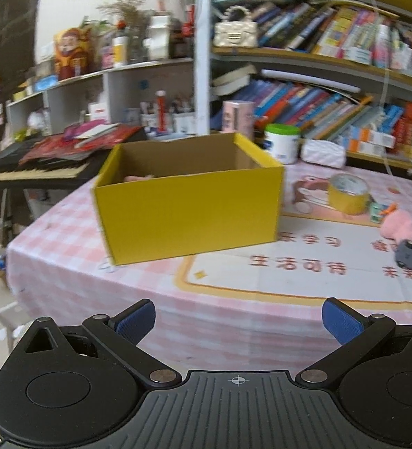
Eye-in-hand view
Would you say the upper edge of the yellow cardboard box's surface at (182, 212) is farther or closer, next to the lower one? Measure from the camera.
closer

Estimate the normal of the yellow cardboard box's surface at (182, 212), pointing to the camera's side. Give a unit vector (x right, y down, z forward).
[0.18, 0.53, -0.83]

